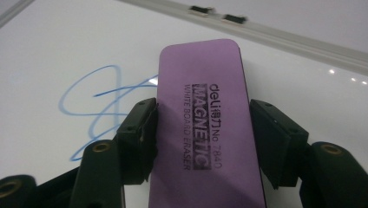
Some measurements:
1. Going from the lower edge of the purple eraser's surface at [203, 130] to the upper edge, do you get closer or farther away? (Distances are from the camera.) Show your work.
Normal (right, down, forward): [-0.13, -0.37, -0.92]
Result: Farther away.
